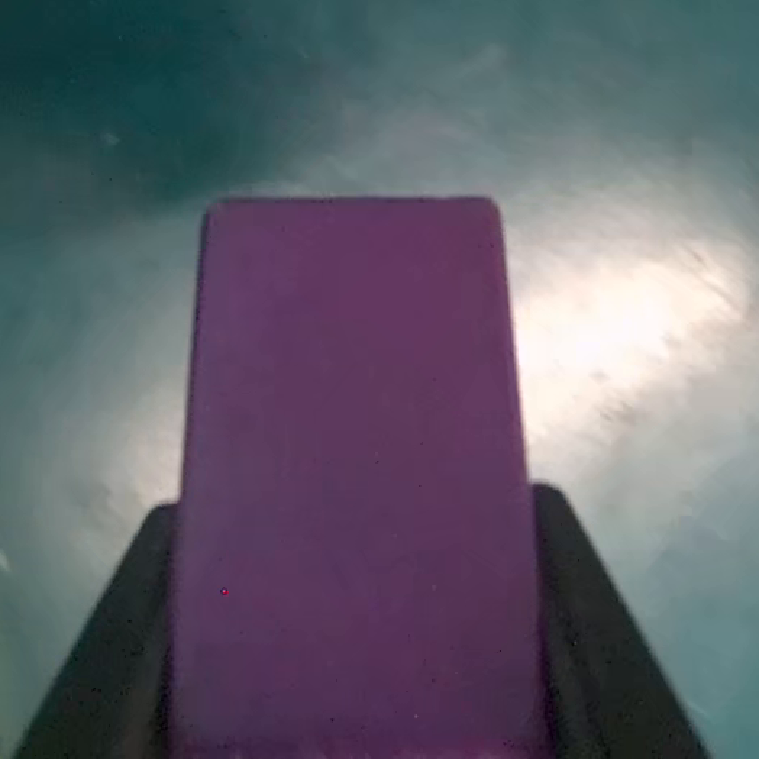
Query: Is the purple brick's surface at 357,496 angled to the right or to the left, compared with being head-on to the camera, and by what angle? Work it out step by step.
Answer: Normal (right, down, forward): x=0.09, y=-0.24, z=-0.97
Result: 4 degrees to the right
